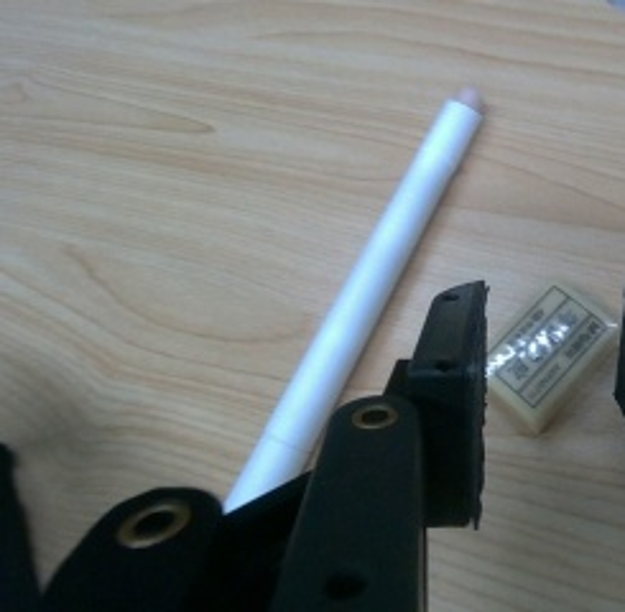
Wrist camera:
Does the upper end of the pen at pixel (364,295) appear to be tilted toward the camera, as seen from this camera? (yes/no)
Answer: No.
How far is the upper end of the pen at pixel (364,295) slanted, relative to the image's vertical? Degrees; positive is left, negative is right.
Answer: -28
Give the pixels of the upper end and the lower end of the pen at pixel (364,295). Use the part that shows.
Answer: (473,88) and (248,517)
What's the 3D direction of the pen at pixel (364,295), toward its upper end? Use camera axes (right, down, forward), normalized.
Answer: x=0.46, y=-0.87, z=0.20
